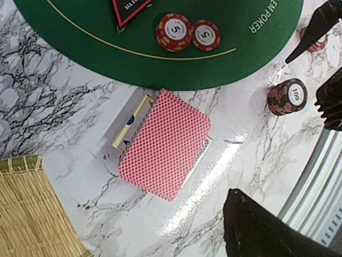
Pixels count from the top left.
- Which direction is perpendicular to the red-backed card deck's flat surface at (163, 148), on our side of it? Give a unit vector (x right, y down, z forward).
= x=0.24, y=0.00, z=-0.97
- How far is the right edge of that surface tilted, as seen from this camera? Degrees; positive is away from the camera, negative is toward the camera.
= 13
